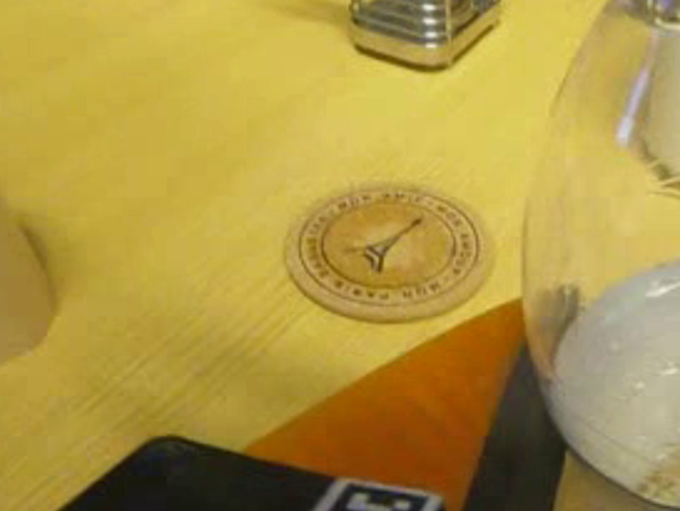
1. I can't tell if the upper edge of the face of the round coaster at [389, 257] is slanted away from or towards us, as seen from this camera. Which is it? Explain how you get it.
Normal (right, down, forward): x=-0.13, y=-0.67, z=-0.73
Result: away
